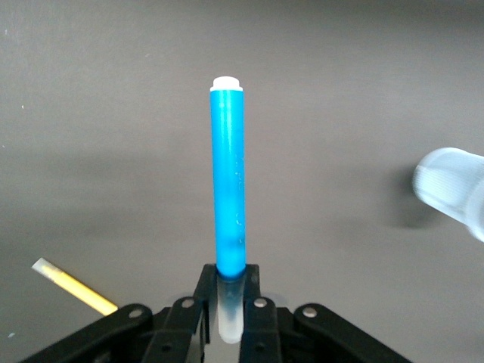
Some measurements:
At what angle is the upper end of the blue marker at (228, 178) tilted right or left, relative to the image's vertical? left by 1 deg
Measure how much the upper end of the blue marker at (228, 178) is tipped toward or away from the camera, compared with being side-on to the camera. toward by 14 deg
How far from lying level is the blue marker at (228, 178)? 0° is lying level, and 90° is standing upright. 2 deg
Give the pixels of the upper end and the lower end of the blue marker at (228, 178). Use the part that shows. (226, 76) and (230, 279)
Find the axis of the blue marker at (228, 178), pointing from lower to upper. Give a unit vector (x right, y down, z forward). [-0.01, -0.97, -0.23]
